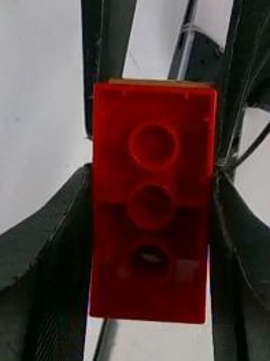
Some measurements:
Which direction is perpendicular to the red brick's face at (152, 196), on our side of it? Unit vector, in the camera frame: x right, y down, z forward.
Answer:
x=-0.09, y=0.21, z=-0.97
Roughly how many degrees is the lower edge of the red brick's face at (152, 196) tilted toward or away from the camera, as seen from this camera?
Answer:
14° away
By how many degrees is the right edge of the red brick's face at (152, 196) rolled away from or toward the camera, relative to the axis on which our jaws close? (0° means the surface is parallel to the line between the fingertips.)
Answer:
1° toward
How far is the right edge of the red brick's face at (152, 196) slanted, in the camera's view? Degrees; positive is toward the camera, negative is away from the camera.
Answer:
4
